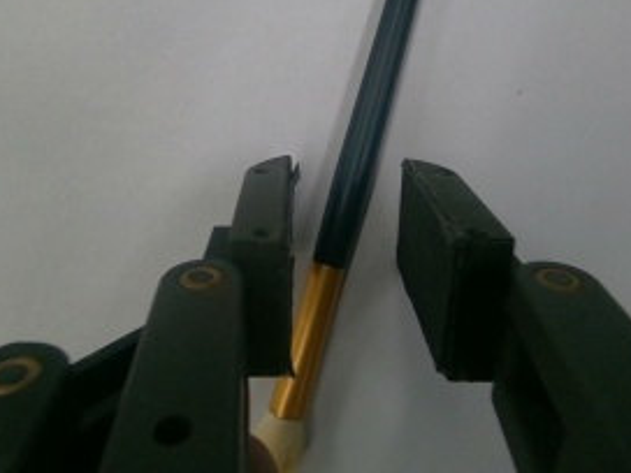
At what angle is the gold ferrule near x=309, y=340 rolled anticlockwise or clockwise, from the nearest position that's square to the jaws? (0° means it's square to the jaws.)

14° clockwise

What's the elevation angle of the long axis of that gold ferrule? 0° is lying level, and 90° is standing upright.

0°

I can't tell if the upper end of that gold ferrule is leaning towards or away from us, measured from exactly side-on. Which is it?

towards us

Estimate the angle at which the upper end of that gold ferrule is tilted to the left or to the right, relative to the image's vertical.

13° to the right

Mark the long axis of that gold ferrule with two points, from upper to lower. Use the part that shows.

x=327, y=266 and x=290, y=421

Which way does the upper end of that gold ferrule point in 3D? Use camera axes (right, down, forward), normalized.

[0.23, -0.97, -0.09]

